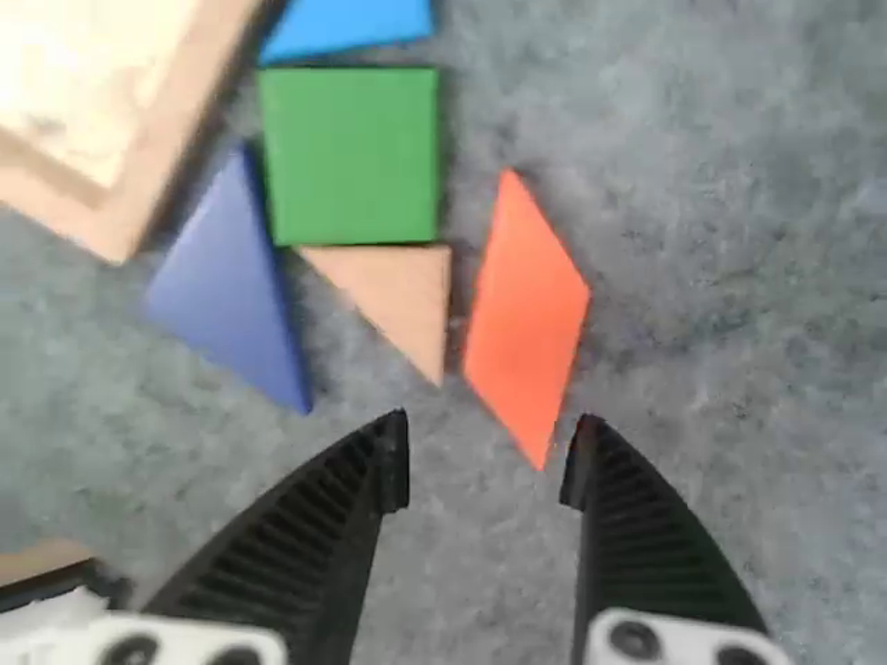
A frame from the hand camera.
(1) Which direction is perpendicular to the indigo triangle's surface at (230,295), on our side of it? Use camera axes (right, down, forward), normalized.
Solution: (0.03, 0.38, -0.92)
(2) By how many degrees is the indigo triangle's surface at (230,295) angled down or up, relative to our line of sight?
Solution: Down by 20°.
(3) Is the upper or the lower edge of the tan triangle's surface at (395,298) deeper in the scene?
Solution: Lower.
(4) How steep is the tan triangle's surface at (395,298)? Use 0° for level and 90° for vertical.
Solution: 2°.
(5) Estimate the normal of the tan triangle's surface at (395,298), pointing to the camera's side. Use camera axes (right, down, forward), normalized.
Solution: (0.05, 0.37, -0.93)
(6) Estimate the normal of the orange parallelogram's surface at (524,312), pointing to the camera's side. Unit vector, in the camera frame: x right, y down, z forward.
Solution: (0.08, 0.33, -0.94)
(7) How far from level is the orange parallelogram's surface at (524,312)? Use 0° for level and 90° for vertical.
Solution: 5°.
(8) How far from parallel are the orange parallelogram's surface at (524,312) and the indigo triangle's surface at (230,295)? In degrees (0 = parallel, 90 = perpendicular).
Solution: 4°.
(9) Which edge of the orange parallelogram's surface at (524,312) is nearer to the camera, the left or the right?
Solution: Left.
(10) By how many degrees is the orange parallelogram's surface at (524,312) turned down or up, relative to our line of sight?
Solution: Down by 18°.
